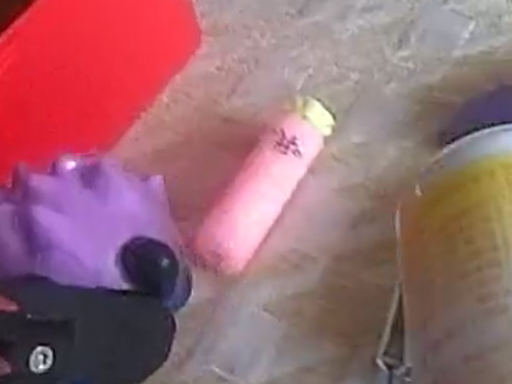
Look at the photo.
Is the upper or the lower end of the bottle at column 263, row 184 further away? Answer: Upper.
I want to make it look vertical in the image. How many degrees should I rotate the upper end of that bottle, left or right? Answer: Turn it 34 deg left.
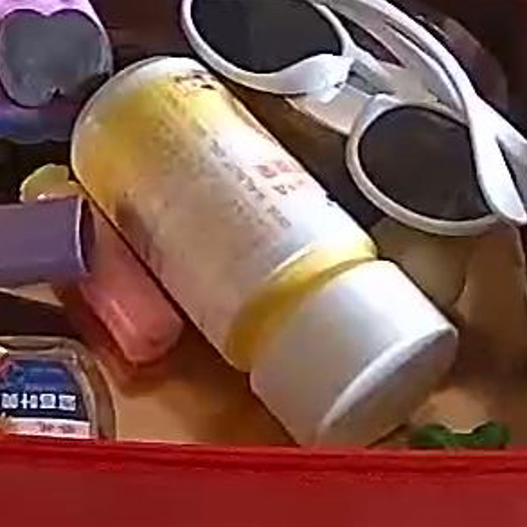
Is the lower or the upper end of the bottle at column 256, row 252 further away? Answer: Upper.
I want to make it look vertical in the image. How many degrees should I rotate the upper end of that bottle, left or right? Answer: Turn it 39 deg right.
